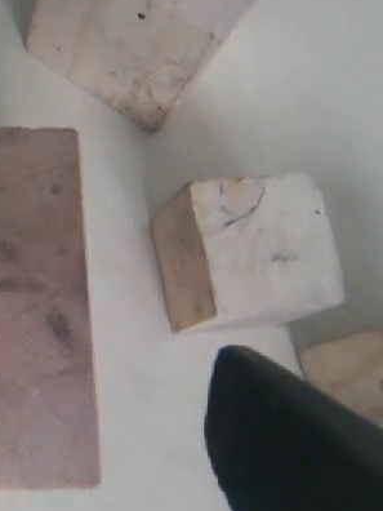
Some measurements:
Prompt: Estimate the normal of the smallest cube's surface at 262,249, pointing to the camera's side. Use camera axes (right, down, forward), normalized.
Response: [0.33, -0.25, -0.91]

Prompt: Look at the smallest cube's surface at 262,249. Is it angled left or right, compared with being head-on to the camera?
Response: right

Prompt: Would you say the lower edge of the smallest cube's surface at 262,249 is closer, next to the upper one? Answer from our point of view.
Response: yes

